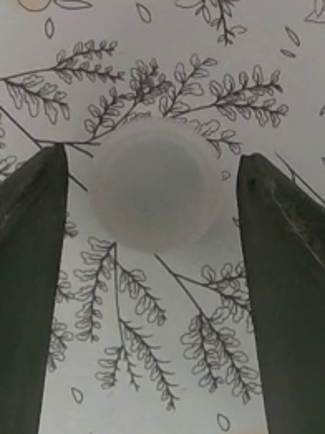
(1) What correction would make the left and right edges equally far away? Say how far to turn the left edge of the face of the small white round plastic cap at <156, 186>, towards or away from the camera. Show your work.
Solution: Normal (right, down, forward): [-0.01, 0.21, -0.98]
Result: turn it towards the camera by 1°
